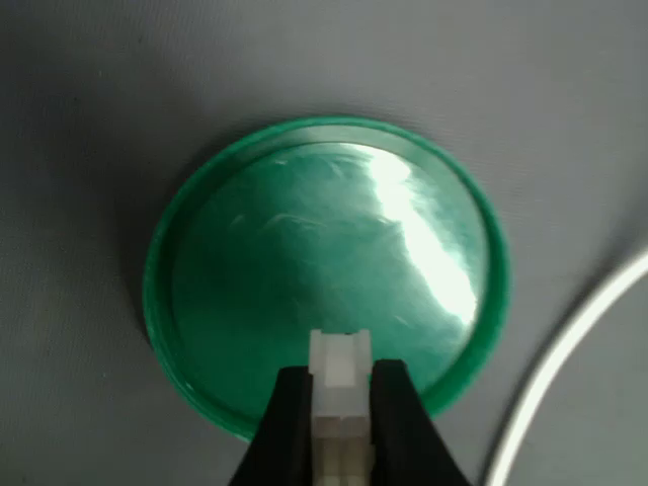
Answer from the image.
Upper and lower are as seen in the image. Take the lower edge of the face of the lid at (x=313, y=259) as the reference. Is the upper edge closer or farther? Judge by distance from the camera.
closer
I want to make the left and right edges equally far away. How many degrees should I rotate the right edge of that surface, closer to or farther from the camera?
turn it 2 deg closer to the camera
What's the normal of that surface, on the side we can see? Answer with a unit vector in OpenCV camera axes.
x=0.05, y=0.34, z=-0.94
